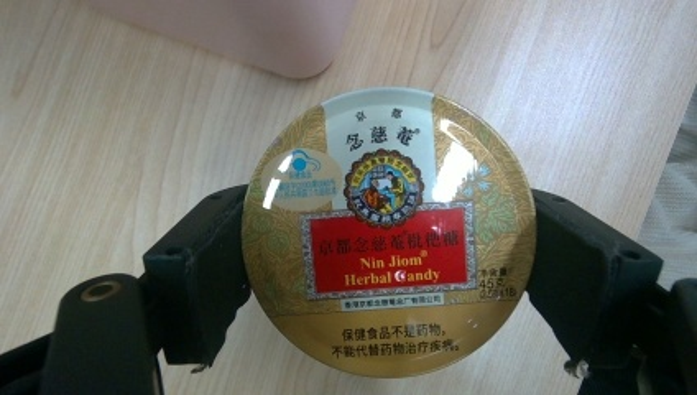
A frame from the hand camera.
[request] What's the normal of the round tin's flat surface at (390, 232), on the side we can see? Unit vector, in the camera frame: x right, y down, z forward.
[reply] x=-0.03, y=0.08, z=-1.00
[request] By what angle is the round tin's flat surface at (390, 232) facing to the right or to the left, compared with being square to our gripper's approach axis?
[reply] 2° to the left.
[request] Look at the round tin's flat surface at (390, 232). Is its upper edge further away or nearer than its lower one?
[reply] Nearer.
